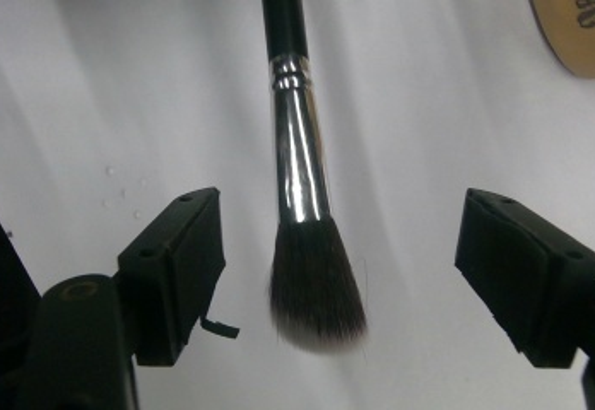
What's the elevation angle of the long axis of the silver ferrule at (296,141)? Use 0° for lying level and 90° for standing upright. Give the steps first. Ends: upper (285,55); lower (307,221)
Axis, lower to upper (right, down, forward): x=-0.13, y=-0.99, z=0.08
Up: x=0.03, y=0.14, z=-0.99
Result: 13 degrees
